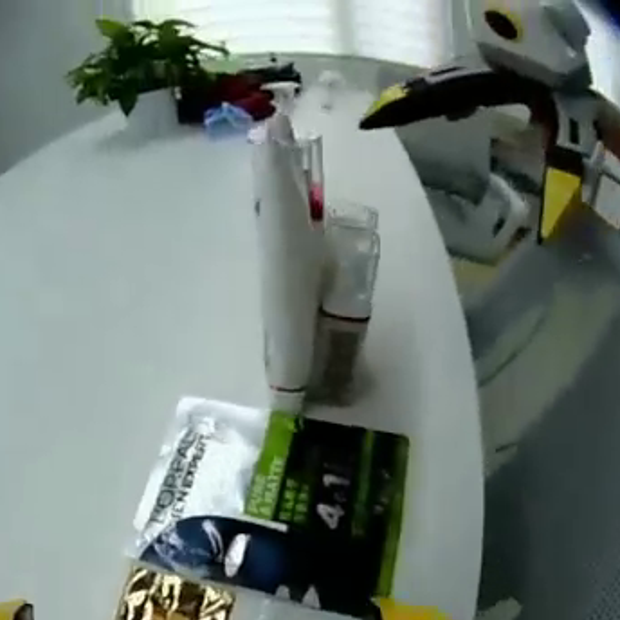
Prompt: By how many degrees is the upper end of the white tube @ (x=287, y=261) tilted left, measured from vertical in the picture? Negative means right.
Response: 2

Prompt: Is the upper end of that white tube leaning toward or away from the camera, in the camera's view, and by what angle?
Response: Toward by 44°.

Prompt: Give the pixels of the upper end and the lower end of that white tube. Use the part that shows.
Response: (x=275, y=114) and (x=288, y=411)

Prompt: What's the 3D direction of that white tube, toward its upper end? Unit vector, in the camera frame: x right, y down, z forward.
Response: x=0.05, y=-0.72, z=-0.69

